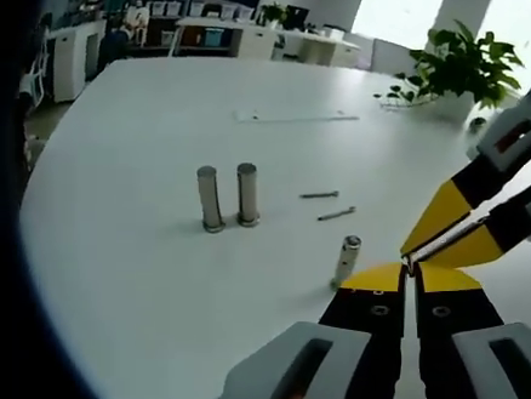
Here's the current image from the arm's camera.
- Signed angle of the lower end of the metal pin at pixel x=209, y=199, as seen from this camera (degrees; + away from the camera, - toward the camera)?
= 38
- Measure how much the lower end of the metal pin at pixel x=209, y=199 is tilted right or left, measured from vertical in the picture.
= Right by 6°
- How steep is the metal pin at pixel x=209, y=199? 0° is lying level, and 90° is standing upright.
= 88°
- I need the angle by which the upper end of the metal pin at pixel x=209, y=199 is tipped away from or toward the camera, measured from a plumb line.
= Away by 2°
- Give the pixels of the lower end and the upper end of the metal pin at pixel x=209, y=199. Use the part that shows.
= x=214, y=232 and x=206, y=166
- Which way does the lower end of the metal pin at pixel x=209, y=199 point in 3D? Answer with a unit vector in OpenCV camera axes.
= (-0.05, 0.79, 0.61)
